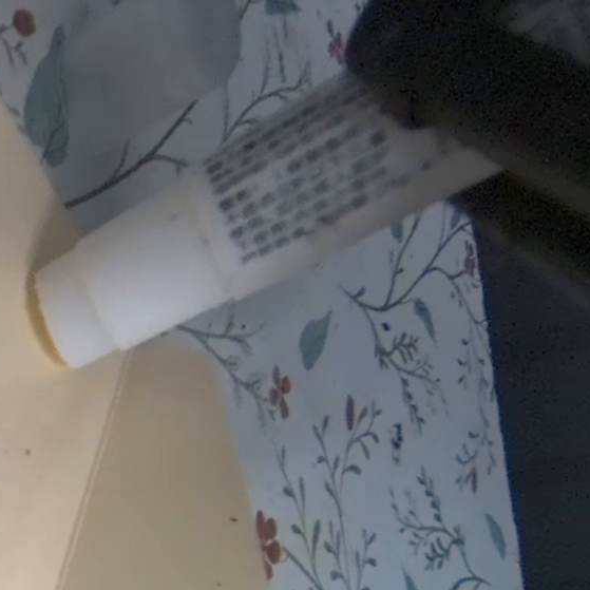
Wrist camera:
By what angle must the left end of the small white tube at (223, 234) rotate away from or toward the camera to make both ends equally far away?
Turn it toward the camera by 5 deg
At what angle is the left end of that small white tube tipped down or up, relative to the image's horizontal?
Down by 28 deg
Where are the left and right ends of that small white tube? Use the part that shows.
(45, 330) and (474, 99)
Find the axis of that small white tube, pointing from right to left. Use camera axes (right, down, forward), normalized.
x=-0.92, y=0.39, z=0.05
